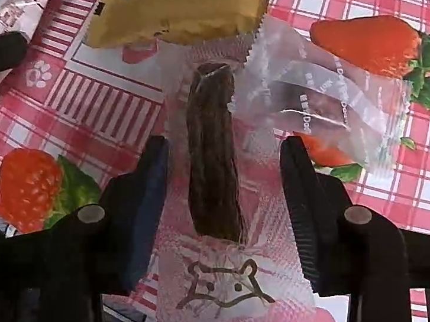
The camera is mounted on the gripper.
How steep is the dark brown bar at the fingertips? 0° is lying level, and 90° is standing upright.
6 degrees
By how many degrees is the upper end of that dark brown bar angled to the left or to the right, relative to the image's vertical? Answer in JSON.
{"direction": "left", "degrees": 4}
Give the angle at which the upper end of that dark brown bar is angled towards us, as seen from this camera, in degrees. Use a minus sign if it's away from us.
-7
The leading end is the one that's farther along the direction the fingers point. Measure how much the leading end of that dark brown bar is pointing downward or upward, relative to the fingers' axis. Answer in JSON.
{"direction": "up", "degrees": 53}
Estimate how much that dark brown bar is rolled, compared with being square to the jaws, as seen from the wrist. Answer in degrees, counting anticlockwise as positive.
5
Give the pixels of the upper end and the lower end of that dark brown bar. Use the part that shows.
[206, 62] and [219, 246]
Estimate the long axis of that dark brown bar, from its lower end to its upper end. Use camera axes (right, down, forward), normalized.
[-0.07, -0.99, 0.09]
